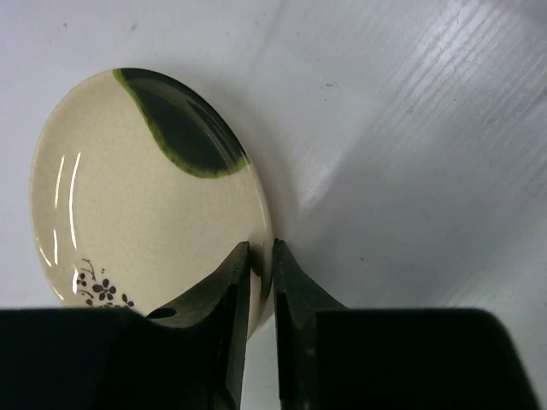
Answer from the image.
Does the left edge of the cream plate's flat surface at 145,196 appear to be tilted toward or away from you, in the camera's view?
away from me

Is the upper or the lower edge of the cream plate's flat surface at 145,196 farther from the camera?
the lower edge

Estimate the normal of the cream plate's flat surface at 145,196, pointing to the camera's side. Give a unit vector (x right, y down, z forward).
x=-0.35, y=0.17, z=-0.92

